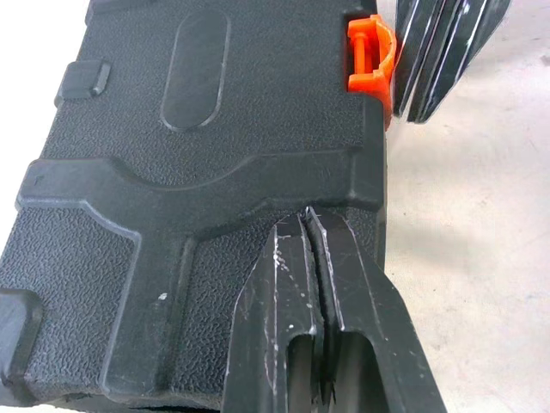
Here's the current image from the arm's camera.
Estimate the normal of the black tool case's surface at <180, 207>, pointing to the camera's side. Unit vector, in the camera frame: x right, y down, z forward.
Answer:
x=-0.19, y=-0.42, z=-0.89
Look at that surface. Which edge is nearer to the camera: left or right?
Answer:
Right
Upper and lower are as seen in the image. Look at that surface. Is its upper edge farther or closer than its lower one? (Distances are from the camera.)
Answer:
Farther
